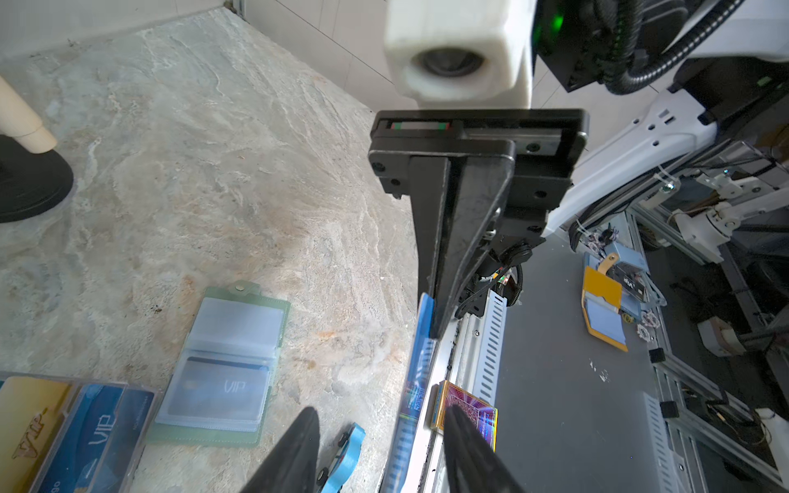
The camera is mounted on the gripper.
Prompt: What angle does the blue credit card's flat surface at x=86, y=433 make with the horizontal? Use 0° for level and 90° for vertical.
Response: 47°

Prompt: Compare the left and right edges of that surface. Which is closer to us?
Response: the left edge

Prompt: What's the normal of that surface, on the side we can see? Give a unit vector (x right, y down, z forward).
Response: (0.94, -0.21, -0.25)

